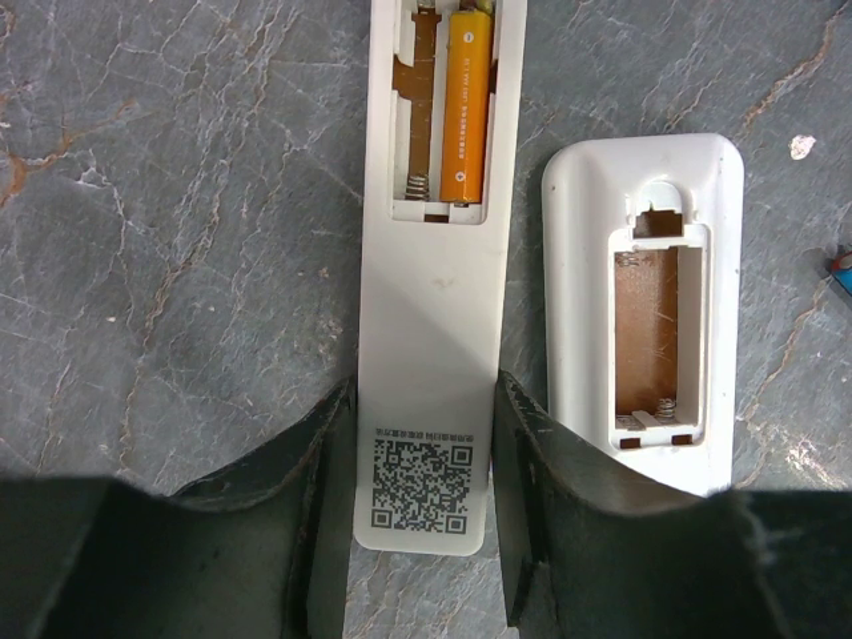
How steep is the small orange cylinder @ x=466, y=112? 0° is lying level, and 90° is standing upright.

1°

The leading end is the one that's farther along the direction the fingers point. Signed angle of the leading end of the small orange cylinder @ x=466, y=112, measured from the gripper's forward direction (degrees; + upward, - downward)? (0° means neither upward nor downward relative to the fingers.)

49

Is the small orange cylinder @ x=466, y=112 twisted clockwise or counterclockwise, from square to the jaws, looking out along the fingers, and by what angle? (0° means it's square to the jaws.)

3° CW

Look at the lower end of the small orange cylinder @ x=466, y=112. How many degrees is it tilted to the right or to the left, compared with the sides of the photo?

2° left

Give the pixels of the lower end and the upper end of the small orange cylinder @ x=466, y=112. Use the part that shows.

x=462, y=202 and x=469, y=11

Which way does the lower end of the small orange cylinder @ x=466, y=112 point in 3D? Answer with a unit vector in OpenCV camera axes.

[-0.03, 0.99, 0.16]

